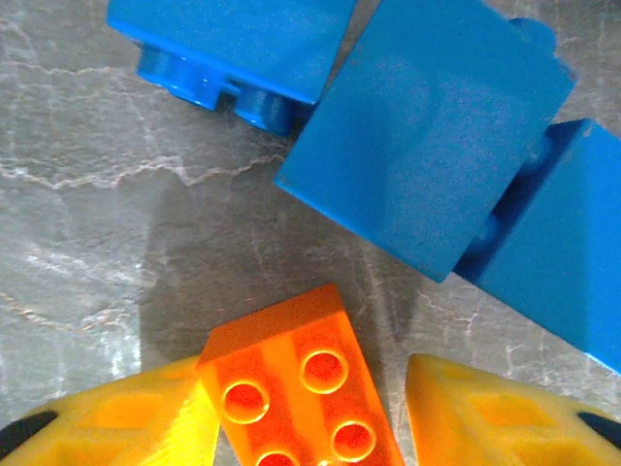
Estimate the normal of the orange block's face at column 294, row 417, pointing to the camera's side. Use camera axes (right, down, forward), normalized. (0.06, 0.14, -0.99)
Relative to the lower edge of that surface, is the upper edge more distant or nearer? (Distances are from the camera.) nearer
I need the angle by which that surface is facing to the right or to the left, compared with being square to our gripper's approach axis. right by 4°
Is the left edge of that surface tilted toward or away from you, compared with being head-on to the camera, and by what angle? toward by 2°
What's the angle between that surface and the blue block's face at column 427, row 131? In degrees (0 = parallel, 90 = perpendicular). 3°
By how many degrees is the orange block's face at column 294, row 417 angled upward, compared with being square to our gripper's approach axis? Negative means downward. 18
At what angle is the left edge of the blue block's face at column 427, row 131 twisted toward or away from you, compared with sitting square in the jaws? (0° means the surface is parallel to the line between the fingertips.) toward by 4°
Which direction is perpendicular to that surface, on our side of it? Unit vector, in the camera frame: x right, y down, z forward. (0.05, 0.18, -0.98)
